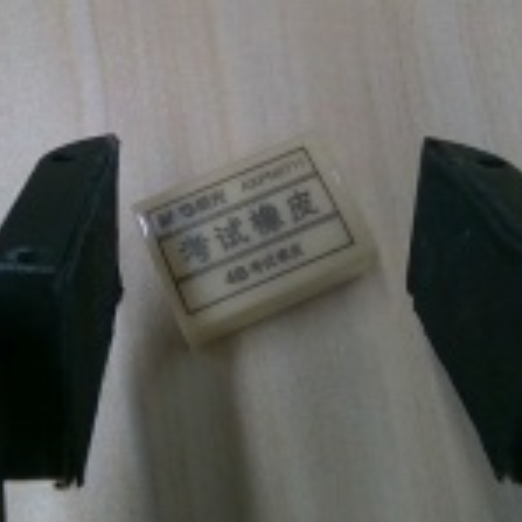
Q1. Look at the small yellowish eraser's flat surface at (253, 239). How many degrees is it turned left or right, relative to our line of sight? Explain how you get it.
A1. Normal (right, down, forward): (0.02, -0.22, -0.98)
Result: Right by 1 degree.

